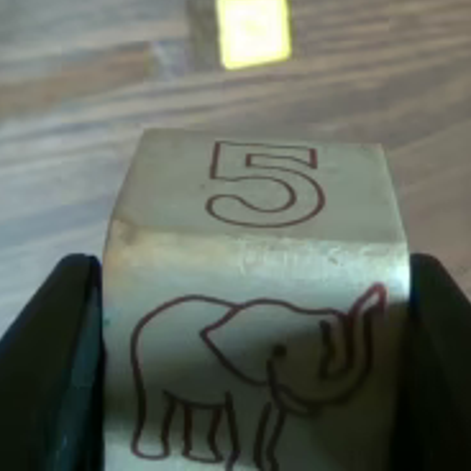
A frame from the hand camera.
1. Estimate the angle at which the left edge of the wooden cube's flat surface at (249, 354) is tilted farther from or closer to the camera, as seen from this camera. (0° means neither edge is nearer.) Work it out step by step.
Normal (right, down, forward): x=-0.03, y=0.40, z=-0.92
Result: 1° farther.
